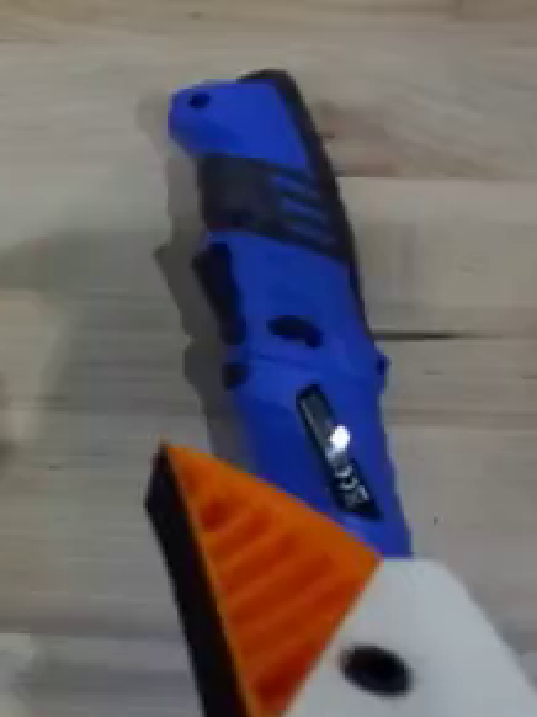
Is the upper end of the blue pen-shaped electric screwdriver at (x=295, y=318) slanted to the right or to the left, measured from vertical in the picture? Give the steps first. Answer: Ends: upper (x=236, y=69); lower (x=352, y=564)
Result: Left
